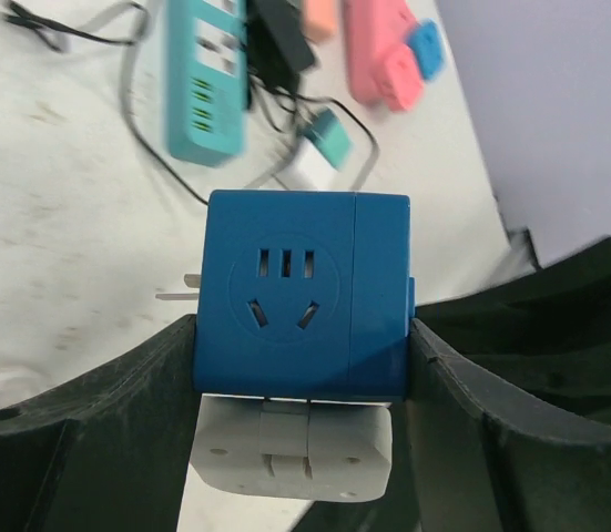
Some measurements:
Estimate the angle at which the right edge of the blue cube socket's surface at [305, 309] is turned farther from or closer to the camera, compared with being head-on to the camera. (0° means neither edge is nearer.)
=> 5 degrees closer
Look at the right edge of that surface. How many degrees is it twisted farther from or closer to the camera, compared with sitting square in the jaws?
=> 3 degrees closer
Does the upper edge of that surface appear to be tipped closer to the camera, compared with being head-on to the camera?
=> No
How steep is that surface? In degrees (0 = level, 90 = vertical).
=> 50 degrees
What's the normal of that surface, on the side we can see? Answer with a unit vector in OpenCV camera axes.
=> [-0.08, -0.29, -0.95]
